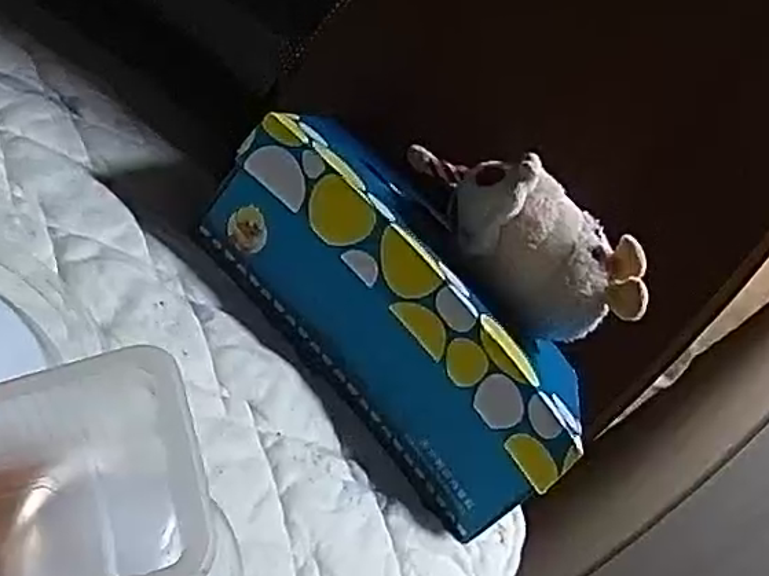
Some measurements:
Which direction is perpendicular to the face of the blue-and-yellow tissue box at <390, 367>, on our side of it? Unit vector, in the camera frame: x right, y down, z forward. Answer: (-0.31, 0.26, -0.92)
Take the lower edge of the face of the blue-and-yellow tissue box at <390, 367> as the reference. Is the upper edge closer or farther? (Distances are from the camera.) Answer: closer
